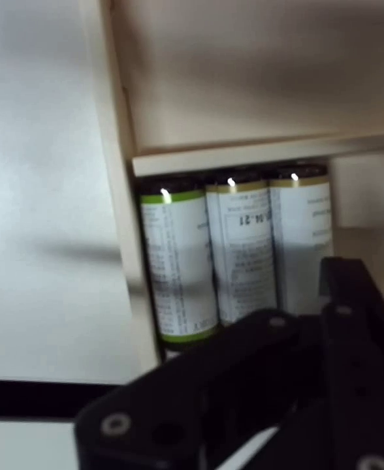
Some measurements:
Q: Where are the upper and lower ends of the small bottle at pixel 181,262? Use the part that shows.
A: 170,177 and 191,348
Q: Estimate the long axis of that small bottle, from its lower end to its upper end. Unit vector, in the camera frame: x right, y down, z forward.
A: [-0.11, -0.97, -0.22]
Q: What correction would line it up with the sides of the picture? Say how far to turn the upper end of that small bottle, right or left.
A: turn it 7 deg right
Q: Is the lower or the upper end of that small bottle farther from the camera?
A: the lower end
